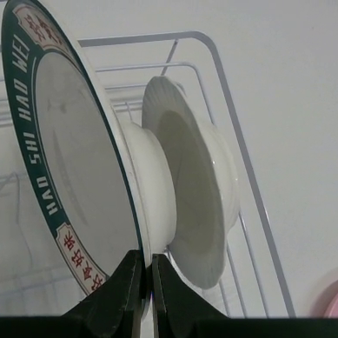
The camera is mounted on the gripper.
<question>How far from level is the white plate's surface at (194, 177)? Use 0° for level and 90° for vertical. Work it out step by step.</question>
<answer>Normal (right, down, forward): x=-0.92, y=0.24, z=-0.32
Up: x=0.32, y=-0.30, z=-0.90
Result: 86 deg.</answer>
